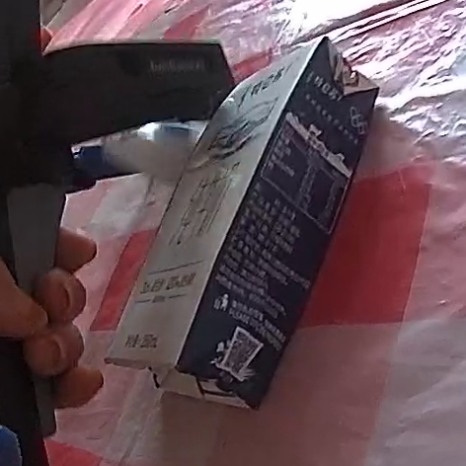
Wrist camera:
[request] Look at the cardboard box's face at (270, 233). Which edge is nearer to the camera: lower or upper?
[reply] lower
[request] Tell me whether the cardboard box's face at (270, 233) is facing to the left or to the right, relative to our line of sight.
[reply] right
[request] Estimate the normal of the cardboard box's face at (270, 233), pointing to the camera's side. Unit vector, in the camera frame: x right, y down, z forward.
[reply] (0.55, -0.13, -0.82)
